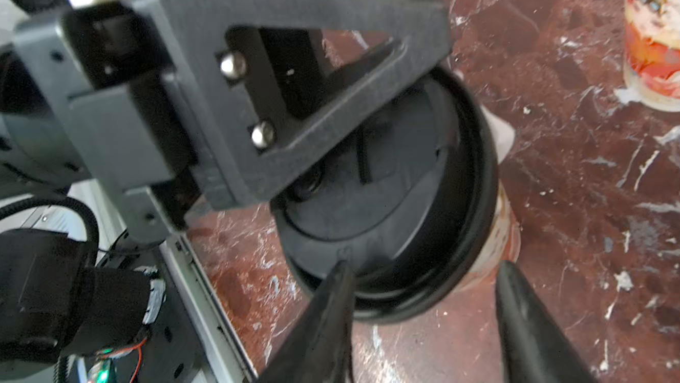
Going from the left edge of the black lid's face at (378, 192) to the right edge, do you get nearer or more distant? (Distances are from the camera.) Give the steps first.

Normal (right, down, forward): [-0.58, -0.24, -0.78]
Result: Nearer.

